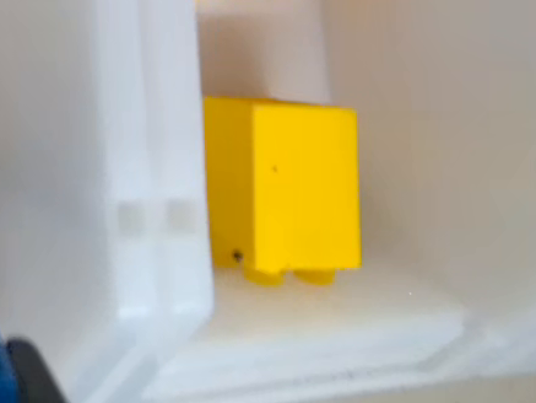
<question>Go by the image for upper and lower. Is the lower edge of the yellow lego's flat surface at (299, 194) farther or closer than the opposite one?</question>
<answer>farther</answer>
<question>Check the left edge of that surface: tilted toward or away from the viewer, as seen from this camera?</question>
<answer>toward the viewer</answer>
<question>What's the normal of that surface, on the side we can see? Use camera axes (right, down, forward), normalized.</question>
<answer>(0.60, 0.15, -0.78)</answer>
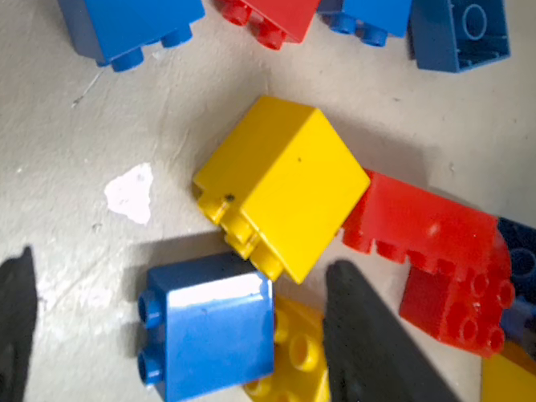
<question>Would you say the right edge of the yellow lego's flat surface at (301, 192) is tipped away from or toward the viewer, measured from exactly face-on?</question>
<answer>away from the viewer</answer>
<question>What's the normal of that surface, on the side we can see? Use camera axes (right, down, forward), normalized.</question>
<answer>(0.53, 0.24, -0.82)</answer>
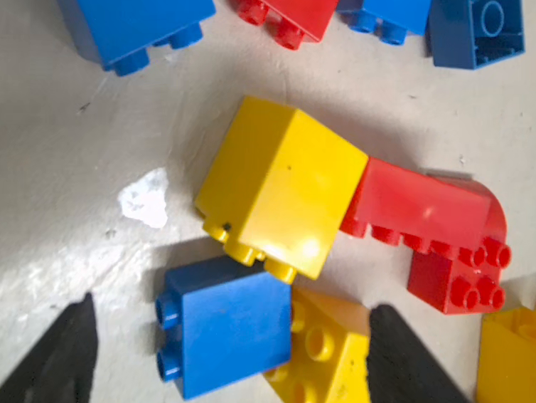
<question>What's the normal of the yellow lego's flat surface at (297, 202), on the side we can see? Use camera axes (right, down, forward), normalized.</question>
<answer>(0.46, 0.29, -0.84)</answer>
